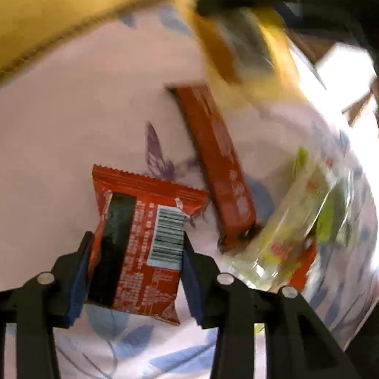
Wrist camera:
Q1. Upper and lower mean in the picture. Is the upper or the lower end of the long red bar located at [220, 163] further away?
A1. The upper end.

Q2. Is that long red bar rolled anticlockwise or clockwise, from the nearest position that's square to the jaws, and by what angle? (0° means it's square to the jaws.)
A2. 17° anticlockwise.

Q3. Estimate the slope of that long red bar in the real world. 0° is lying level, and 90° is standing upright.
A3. 1°.

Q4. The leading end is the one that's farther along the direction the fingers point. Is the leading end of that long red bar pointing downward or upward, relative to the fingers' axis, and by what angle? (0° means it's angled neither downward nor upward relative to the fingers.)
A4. 60° upward.

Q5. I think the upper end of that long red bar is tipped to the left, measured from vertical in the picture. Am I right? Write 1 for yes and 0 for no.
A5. 1

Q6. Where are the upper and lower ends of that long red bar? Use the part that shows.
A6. [185, 82] and [245, 246]

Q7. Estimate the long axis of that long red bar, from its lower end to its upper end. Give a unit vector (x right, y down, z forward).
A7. (-0.30, -0.94, 0.13)

